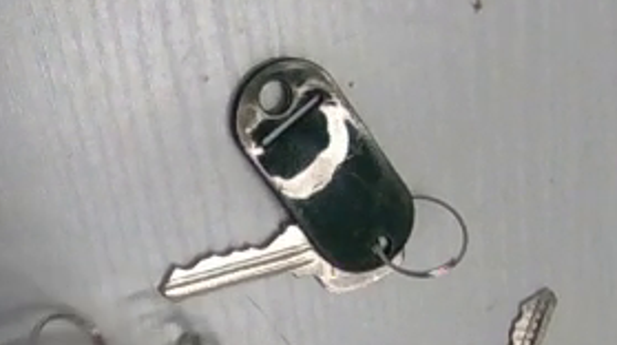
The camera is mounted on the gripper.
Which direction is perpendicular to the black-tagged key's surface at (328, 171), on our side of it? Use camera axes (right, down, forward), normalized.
x=0.36, y=0.14, z=-0.92

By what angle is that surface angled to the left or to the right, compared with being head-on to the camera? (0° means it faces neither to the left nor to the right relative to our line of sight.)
23 degrees right

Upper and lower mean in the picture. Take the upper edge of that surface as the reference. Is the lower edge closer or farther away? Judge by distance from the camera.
Farther away

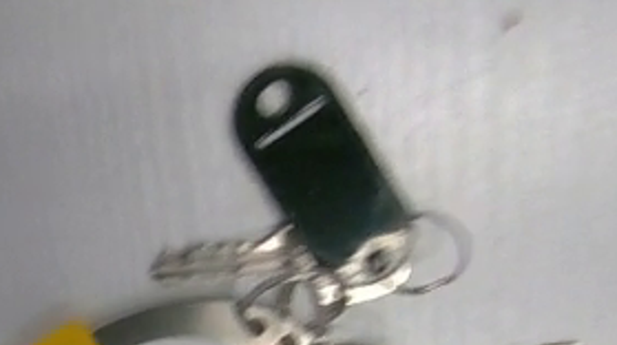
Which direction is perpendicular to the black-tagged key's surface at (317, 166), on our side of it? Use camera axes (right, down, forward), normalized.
x=0.12, y=0.10, z=-0.99

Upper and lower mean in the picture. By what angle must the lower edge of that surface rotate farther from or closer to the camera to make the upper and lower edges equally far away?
Turn it 6 degrees closer to the camera

